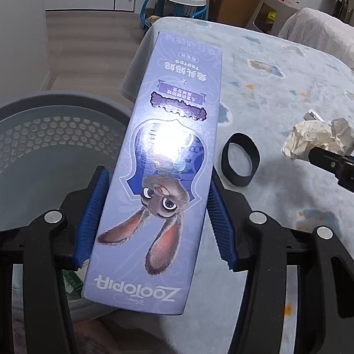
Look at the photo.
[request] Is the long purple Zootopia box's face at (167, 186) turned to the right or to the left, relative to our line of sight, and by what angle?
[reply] 11° right
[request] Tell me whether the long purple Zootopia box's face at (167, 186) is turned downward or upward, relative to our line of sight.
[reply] up
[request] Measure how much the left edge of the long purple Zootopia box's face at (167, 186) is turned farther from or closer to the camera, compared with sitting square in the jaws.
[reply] 7° closer
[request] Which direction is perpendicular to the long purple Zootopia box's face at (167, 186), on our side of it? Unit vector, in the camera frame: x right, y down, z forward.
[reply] x=0.23, y=-0.25, z=-0.94
